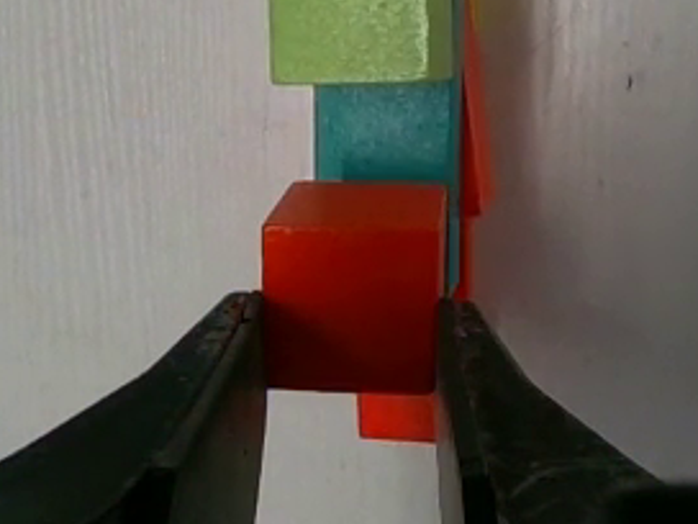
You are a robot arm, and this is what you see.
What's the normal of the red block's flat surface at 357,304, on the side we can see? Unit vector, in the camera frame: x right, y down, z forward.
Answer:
(-0.13, 0.30, -0.94)
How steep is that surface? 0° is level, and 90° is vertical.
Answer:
9°
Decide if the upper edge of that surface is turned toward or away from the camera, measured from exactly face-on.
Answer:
Toward
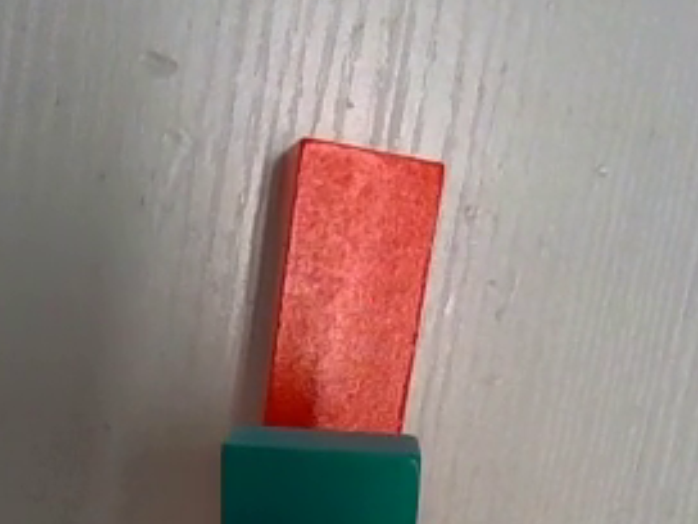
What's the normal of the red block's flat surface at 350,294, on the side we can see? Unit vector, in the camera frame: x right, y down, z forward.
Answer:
(0.16, 0.00, -0.99)
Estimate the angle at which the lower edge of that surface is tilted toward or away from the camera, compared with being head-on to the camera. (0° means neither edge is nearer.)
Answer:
Away by 2°
